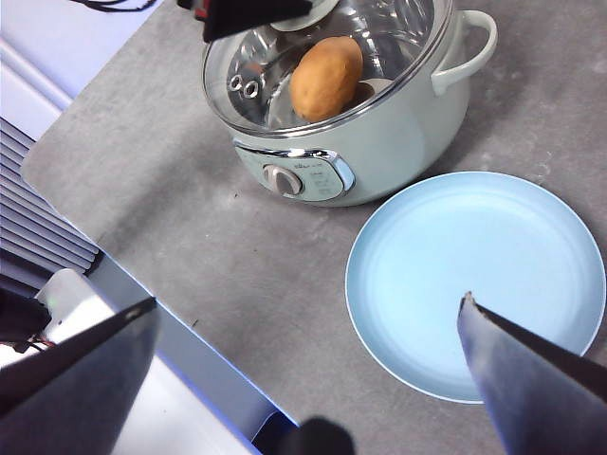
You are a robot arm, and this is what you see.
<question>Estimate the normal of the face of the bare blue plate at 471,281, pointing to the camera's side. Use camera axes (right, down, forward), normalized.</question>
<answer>(-0.39, -0.44, -0.81)</answer>
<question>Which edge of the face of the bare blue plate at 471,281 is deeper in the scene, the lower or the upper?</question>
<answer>Upper.</answer>
